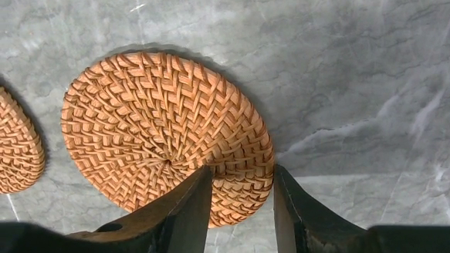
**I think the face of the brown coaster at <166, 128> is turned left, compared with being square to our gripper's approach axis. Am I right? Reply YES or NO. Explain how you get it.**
Normal (right, down, forward): x=-0.23, y=0.53, z=-0.82
Fingers: x=0.07, y=-0.75, z=0.66
Result: YES

